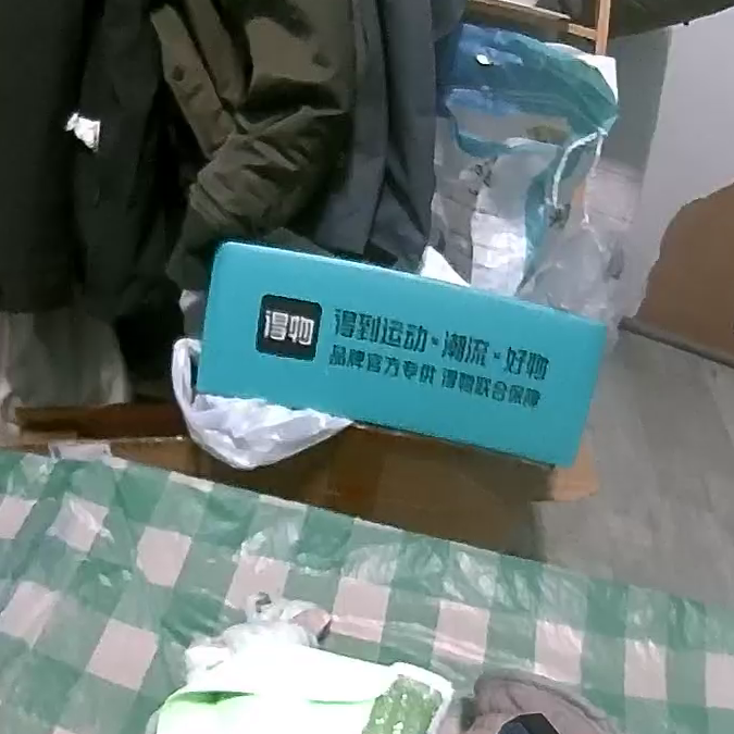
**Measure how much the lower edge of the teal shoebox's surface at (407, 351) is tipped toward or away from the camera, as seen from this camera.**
11 deg away from the camera.

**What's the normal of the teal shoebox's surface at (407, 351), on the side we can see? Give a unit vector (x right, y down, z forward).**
x=-0.01, y=0.22, z=-0.98

